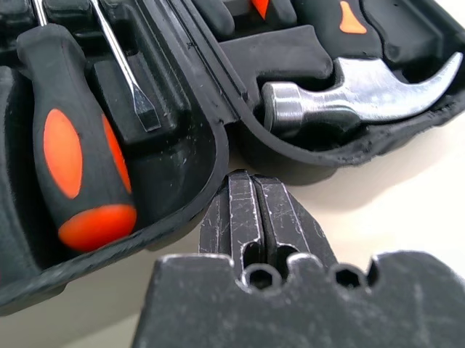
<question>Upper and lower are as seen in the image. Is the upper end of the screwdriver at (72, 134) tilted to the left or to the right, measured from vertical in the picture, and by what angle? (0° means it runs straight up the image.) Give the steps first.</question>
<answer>Ends: upper (38, 0); lower (100, 247)
Result: Left by 14 deg</answer>
